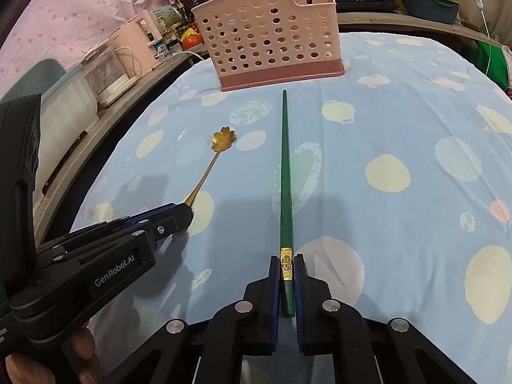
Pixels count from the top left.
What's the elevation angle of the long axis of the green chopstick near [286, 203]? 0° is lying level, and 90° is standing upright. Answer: 1 degree
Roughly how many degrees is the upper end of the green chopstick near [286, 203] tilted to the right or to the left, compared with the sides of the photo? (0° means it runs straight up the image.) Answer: 1 degree to the left
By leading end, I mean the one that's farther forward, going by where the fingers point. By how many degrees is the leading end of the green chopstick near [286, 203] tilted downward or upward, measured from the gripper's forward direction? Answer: 40 degrees upward
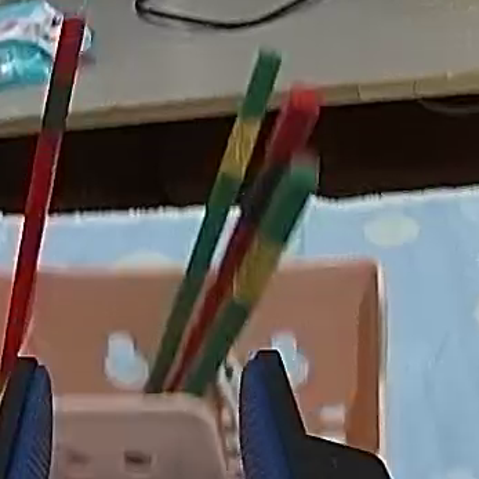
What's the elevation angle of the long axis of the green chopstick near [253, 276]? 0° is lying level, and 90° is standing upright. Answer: 62 degrees
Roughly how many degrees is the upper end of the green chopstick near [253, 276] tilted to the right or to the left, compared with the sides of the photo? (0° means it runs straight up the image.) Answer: 26 degrees to the right
